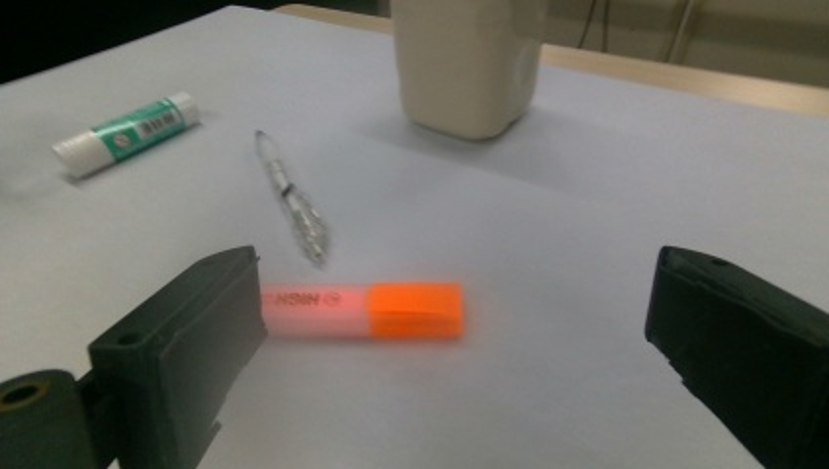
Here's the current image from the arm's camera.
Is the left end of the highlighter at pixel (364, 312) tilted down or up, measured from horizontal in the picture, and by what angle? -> 1 degree down
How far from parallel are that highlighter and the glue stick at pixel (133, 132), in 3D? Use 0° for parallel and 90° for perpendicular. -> 53 degrees
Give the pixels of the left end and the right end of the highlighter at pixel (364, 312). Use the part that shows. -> (261, 314) and (462, 310)
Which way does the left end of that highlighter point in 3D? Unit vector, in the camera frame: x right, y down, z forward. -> (-1.00, 0.03, 0.05)
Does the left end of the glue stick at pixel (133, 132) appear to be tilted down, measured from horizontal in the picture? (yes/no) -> yes
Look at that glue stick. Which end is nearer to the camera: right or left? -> the left end
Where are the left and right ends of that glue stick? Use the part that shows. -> (65, 165) and (194, 103)
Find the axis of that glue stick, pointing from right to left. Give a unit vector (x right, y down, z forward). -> (-0.61, 0.59, -0.54)
